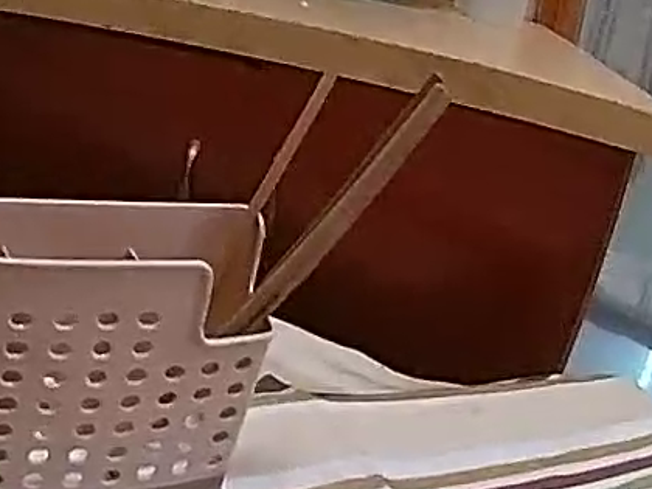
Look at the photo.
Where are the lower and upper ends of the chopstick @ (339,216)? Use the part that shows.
(224,342) and (448,85)

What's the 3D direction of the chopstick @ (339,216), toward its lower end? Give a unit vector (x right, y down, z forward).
(-0.67, 0.73, 0.15)

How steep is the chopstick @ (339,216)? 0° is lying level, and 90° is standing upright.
61 deg

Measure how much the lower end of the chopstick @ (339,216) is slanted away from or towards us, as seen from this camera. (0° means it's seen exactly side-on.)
7 deg away from us

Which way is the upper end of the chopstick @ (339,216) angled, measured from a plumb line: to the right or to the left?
to the right

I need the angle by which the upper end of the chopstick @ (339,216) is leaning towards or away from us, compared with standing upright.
11 deg away from us

